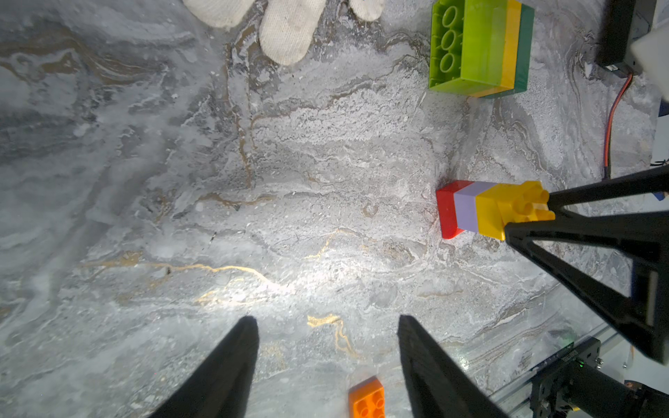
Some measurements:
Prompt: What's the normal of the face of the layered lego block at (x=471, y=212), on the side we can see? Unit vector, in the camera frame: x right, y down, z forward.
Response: [-0.81, 0.35, -0.47]

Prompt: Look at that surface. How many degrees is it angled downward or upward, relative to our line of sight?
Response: 24 degrees downward

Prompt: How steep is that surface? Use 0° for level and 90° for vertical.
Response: 83 degrees

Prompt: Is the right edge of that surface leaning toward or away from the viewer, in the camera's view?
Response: Toward the viewer

